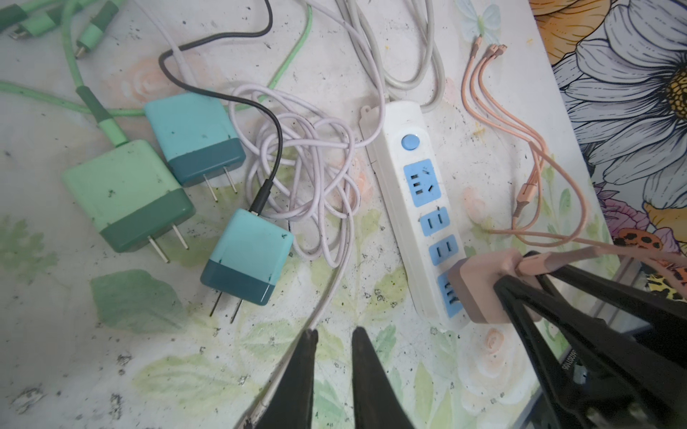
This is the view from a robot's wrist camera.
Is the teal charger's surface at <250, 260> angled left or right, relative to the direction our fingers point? Right.
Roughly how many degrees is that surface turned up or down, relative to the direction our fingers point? Up by 35°.
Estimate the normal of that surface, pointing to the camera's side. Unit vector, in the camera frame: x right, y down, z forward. (0.43, -0.10, -0.90)
